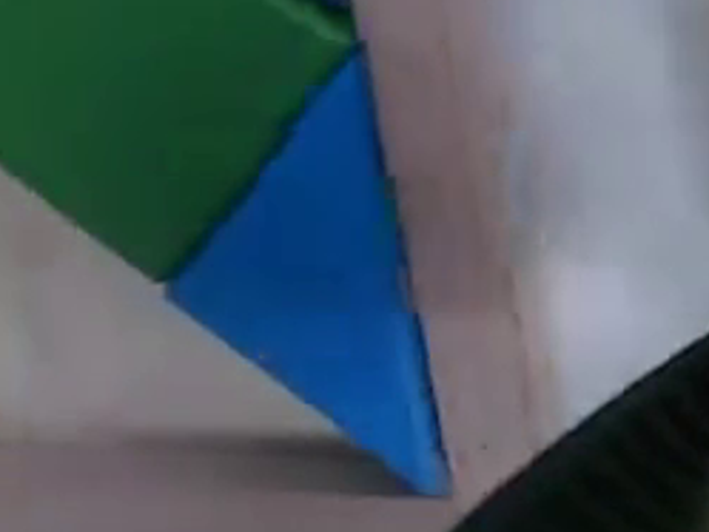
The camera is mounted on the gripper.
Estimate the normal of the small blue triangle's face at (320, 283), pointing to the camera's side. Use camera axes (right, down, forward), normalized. (-0.39, 0.49, -0.78)
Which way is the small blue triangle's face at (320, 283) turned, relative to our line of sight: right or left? left
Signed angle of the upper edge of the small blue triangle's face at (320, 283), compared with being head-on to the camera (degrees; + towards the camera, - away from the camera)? 33
